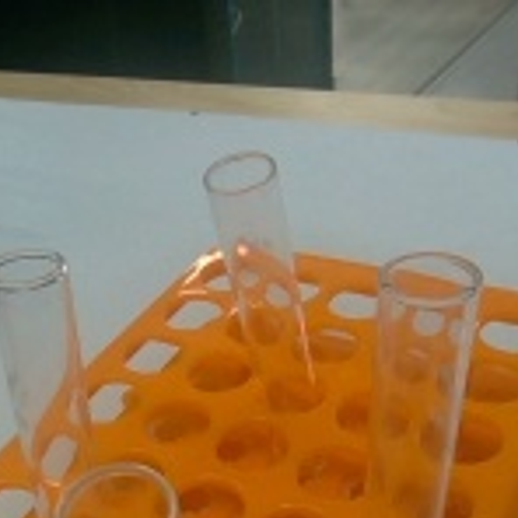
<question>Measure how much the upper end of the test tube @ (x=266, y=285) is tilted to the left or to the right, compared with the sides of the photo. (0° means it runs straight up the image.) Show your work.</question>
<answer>Ends: upper (x=234, y=154); lower (x=296, y=411)
Result: 14° left</answer>
